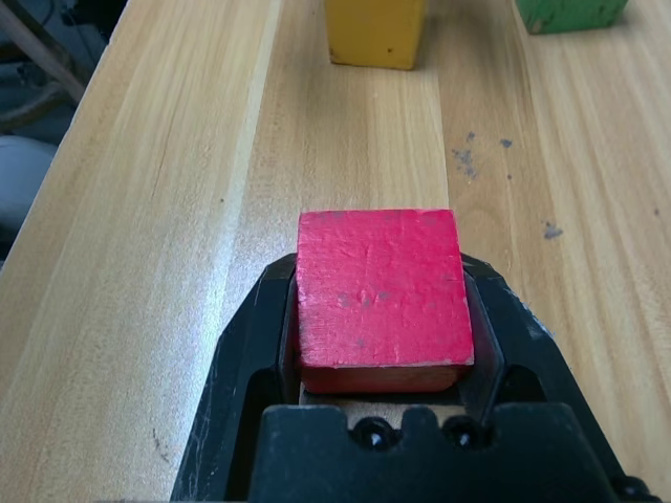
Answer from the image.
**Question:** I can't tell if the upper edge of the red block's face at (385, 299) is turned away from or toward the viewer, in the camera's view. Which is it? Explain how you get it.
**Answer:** Normal (right, down, forward): x=-0.05, y=-0.43, z=-0.90
Result: away

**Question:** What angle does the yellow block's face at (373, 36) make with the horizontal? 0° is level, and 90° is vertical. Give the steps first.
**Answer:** Normal (right, down, forward): x=-0.23, y=0.84, z=-0.49
Up: x=-0.06, y=-0.47, z=-0.88
Result: 87°

